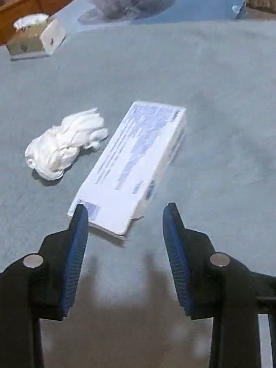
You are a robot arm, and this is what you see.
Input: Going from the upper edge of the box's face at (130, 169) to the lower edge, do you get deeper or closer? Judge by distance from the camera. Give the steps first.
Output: Normal (right, down, forward): [-0.25, -0.52, -0.81]
Result: closer
